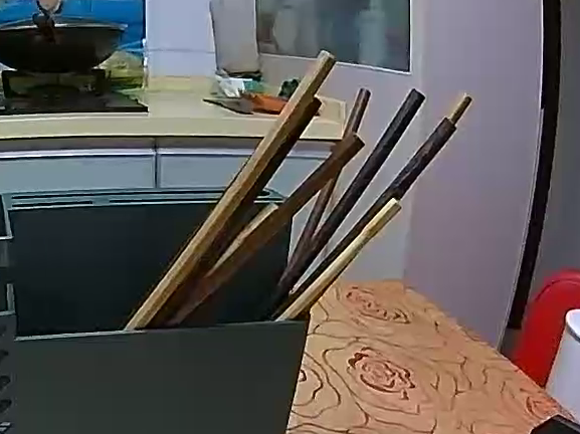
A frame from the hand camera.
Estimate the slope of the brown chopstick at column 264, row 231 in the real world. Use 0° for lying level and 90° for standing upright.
50°.
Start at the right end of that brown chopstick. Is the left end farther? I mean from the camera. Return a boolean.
True
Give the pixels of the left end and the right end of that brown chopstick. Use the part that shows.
column 165, row 320 and column 358, row 139
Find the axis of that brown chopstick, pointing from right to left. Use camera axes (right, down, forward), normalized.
x=-0.73, y=0.66, z=0.15
